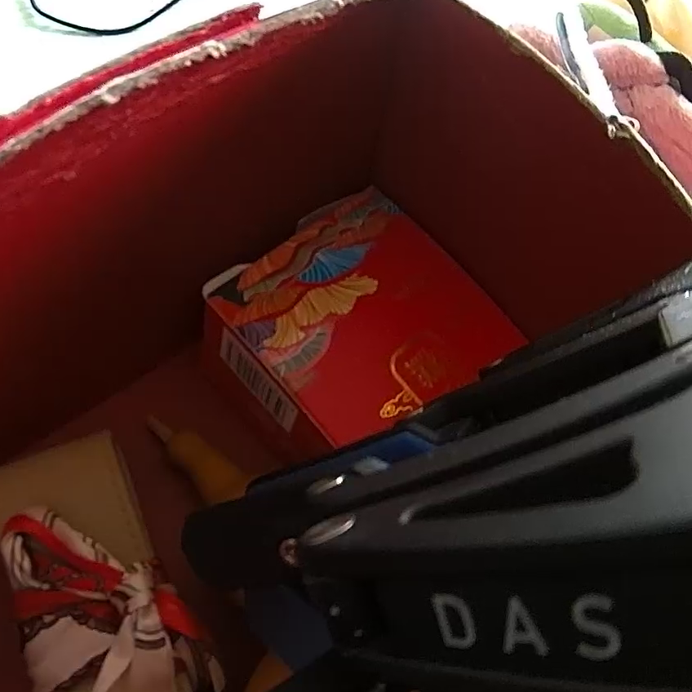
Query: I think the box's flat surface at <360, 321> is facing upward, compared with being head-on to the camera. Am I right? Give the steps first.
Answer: Normal (right, down, forward): [0.20, -0.47, -0.86]
Result: yep
